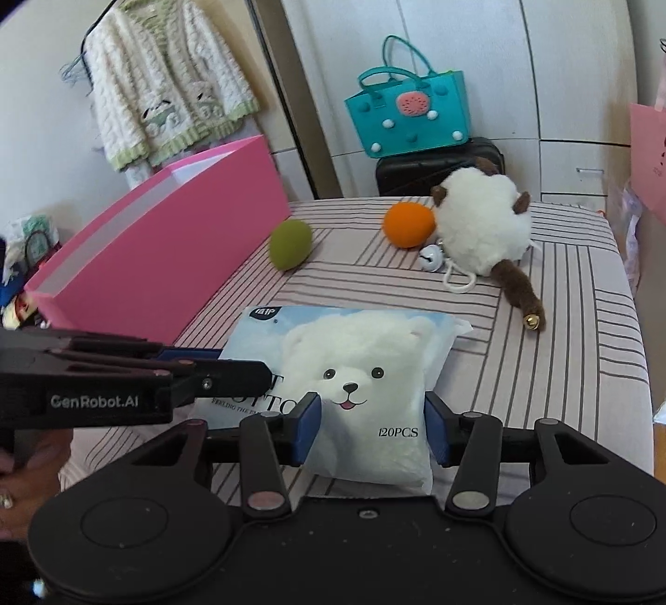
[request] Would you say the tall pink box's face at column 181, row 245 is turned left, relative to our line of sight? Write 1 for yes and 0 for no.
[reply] 0
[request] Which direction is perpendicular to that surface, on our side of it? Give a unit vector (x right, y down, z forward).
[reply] x=0.86, y=0.09, z=-0.50
